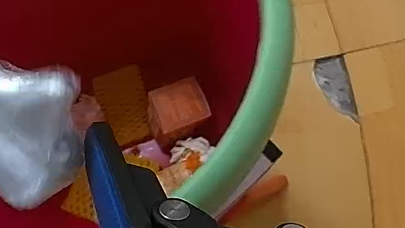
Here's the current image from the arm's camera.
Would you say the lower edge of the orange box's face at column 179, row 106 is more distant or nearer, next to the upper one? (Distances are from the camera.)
Nearer.
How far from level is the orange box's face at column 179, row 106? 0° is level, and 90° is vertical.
13 degrees.
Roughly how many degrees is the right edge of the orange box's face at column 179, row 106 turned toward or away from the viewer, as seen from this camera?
Away by 7 degrees.
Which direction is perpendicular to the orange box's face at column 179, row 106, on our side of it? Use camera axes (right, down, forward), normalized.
(0.16, -0.34, -0.92)
